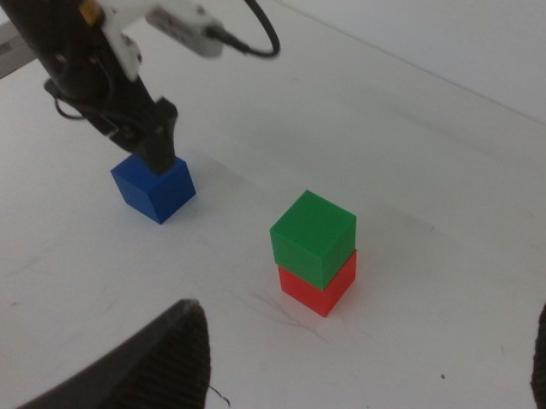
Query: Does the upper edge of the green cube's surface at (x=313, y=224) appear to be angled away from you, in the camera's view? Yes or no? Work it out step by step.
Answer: Normal (right, down, forward): (-0.10, -0.56, -0.82)
Result: yes
